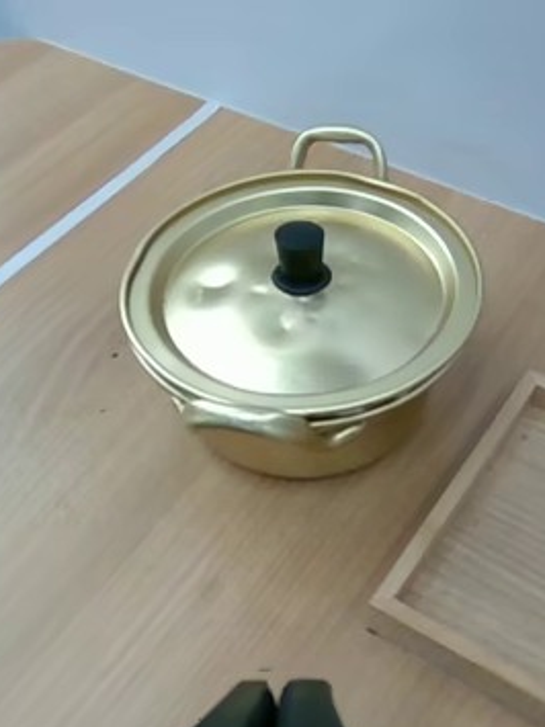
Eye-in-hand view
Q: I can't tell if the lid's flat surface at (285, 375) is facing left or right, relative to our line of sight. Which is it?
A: left
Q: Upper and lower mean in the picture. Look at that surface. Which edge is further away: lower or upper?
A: upper
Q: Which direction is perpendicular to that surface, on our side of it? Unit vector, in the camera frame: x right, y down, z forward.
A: [-0.11, -0.70, -0.70]
